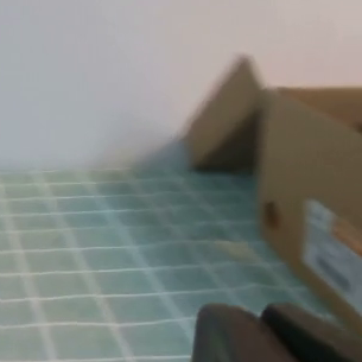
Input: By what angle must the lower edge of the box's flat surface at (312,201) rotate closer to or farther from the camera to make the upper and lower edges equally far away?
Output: turn it 6° closer to the camera
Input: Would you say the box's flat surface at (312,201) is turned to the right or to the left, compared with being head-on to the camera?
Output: left
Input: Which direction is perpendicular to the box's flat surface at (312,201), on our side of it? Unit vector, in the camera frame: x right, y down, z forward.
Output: [-0.95, 0.04, -0.30]
